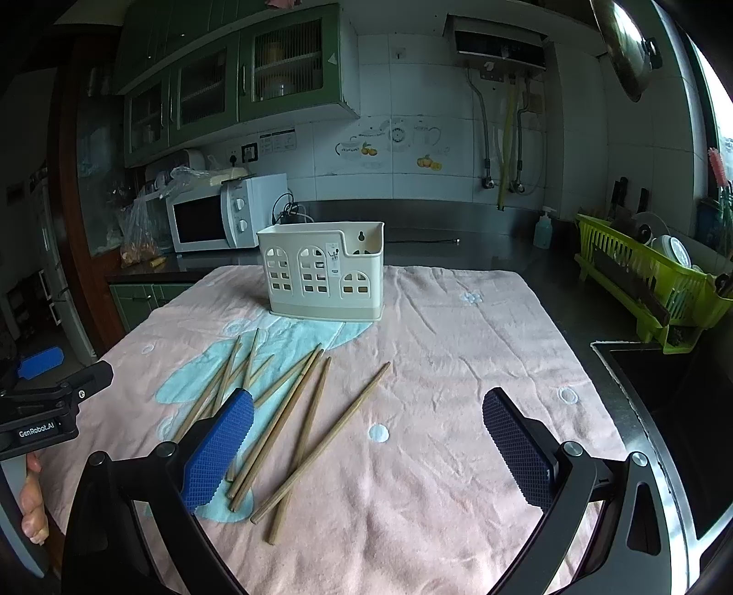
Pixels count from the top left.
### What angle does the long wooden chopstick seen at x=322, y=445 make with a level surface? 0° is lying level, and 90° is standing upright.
1 degree

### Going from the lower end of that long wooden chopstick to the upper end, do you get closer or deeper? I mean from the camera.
deeper

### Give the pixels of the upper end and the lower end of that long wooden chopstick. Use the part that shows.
x=389, y=362 and x=252, y=522

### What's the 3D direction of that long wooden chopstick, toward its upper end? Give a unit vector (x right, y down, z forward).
x=0.49, y=-0.38, z=0.79

